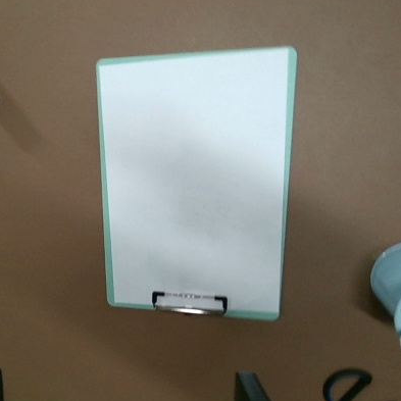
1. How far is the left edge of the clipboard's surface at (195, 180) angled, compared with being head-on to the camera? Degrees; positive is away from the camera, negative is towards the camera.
8
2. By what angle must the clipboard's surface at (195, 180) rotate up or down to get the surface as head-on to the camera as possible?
Turn it 6° up.
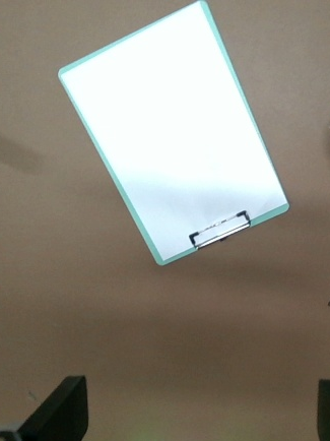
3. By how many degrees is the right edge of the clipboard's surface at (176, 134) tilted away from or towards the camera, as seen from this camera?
6° towards the camera.
